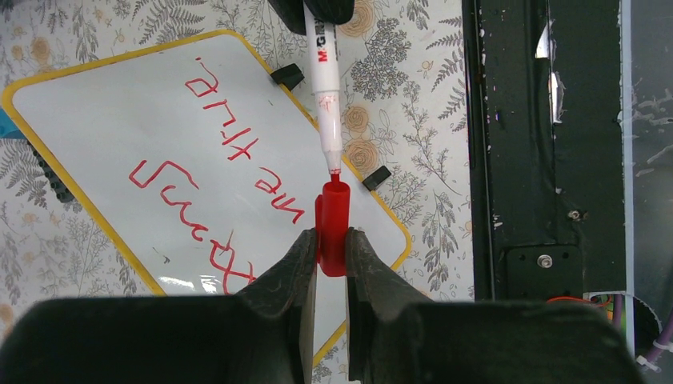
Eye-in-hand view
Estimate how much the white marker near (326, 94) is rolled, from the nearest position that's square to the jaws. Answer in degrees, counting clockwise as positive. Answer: -7
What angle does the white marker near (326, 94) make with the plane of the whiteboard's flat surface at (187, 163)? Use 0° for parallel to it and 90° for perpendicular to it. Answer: 35 deg.
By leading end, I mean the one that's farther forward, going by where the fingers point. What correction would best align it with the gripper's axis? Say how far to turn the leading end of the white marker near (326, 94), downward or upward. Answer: Turn it down by 58 deg.
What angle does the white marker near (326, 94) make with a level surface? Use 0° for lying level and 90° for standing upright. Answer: 11 deg.
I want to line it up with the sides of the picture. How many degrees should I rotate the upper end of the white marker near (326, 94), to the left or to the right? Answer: Turn it right by 6 deg.
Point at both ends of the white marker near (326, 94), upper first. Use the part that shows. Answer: (316, 3) and (335, 174)
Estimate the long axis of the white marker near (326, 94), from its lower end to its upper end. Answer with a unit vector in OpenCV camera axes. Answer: x=-0.10, y=-0.95, z=-0.29
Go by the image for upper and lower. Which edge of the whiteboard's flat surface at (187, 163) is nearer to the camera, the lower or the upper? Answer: Lower.
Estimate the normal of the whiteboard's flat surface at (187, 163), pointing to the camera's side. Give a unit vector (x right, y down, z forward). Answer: x=0.44, y=-0.41, z=-0.80
